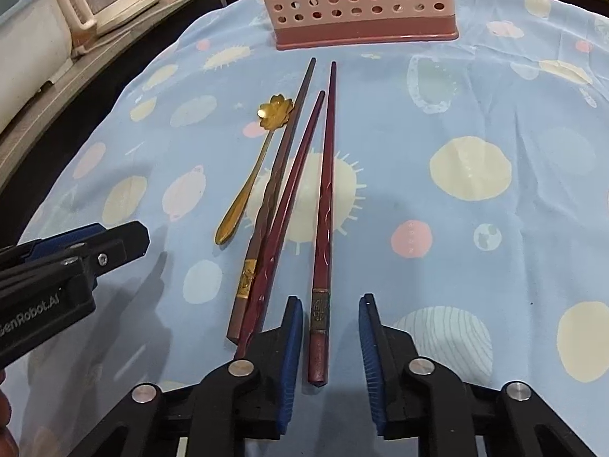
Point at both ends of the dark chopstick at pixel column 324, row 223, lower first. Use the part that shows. column 316, row 386 and column 334, row 61
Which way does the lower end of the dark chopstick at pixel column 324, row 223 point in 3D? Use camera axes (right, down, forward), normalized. x=-0.08, y=0.82, z=-0.57
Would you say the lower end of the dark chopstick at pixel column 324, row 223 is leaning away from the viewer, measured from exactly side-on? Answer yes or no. no
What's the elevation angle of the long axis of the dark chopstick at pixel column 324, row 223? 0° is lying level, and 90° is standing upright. 1 degree
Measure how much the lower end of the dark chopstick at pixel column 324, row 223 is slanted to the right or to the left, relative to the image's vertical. left by 3 degrees
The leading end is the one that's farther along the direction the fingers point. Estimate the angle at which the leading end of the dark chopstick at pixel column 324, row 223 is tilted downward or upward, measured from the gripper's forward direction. up by 40 degrees
